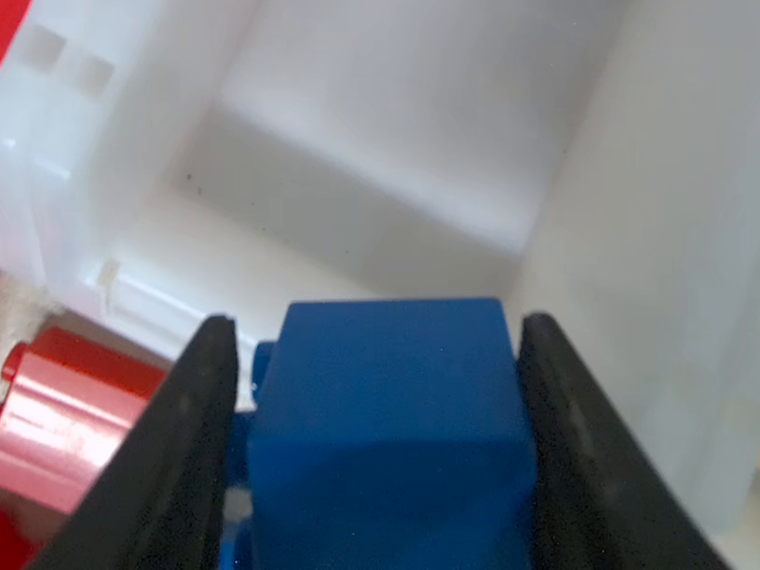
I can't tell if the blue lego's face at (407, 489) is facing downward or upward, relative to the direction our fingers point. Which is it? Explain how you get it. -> Normal (right, down, forward): [0.03, 0.43, -0.90]
Fingers: [-0.01, -0.76, 0.65]
Result: upward
